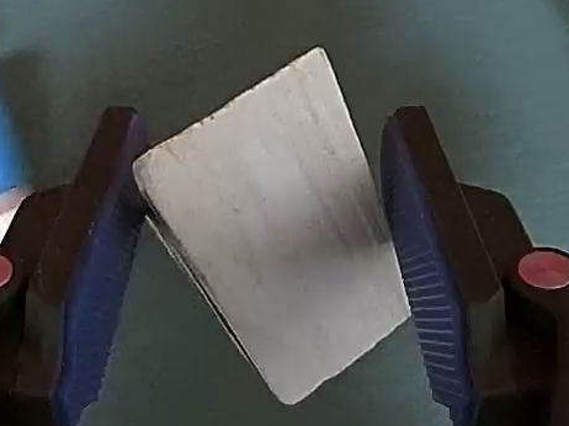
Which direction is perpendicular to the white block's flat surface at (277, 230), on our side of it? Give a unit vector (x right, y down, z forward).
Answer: x=0.46, y=0.24, z=-0.85
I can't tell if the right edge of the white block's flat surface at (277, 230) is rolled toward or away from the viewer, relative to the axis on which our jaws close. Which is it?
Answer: away
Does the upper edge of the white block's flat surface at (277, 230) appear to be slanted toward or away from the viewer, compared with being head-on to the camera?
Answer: toward
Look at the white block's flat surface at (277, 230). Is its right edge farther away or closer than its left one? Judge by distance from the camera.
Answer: farther away
